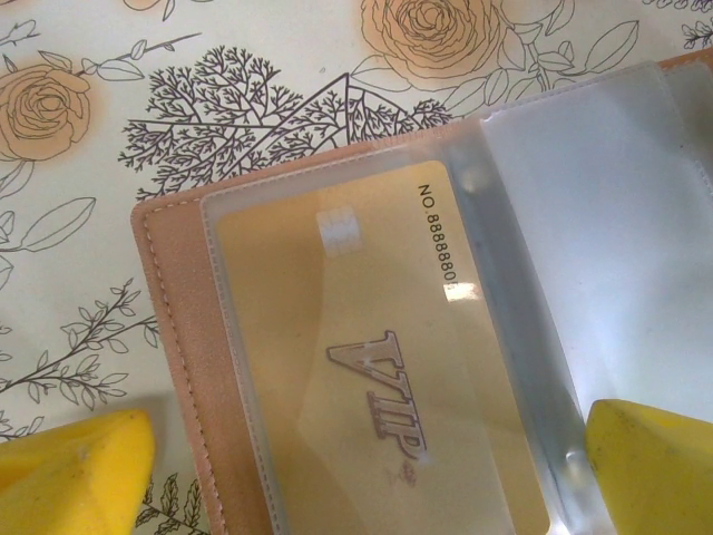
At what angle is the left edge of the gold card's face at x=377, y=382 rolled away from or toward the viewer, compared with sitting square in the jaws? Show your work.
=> Normal (right, down, forward): (-0.04, -0.12, -0.99)
Line between the fingertips: (1.00, -0.02, -0.02)
Result: 1 deg away.
